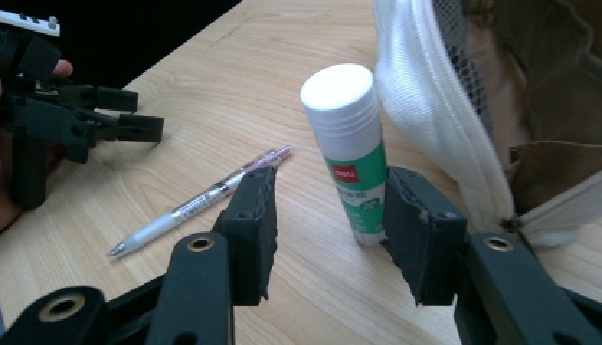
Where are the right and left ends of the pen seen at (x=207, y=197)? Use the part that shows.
(x=289, y=145) and (x=110, y=259)
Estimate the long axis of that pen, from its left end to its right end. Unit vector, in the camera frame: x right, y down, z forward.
x=0.84, y=-0.54, z=0.09
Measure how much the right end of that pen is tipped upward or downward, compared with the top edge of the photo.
Up by 33°.
